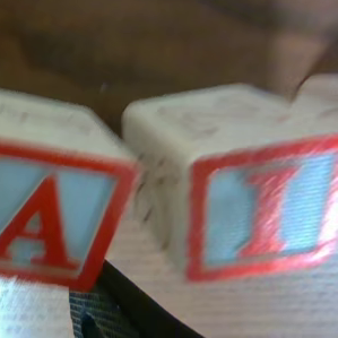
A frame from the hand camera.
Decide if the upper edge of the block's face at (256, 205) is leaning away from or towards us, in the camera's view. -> towards us
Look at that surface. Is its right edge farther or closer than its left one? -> farther
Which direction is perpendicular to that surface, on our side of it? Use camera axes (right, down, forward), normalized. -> (0.46, 0.43, -0.78)
